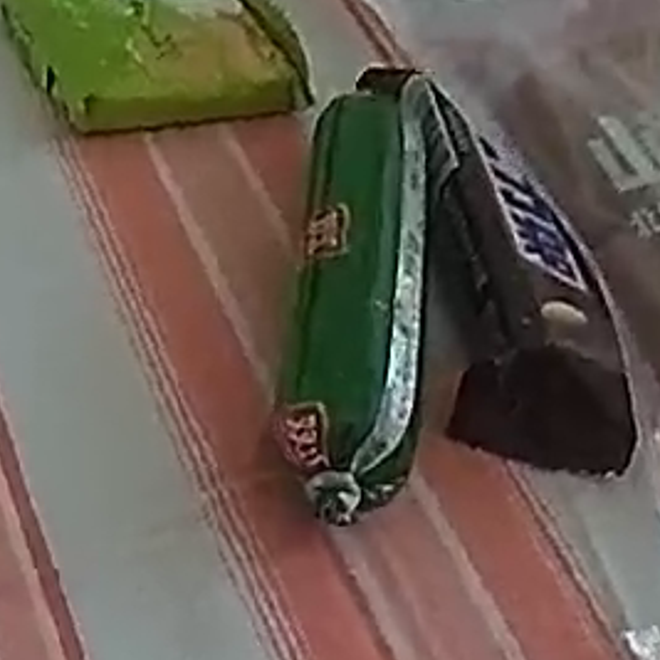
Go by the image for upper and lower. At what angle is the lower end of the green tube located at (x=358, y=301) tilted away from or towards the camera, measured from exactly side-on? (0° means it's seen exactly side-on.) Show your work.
Ends: lower (x=338, y=523); upper (x=379, y=79)
Axis, upper to lower (right, down, forward): [-0.08, 0.71, -0.70]
Result: 47° towards the camera.
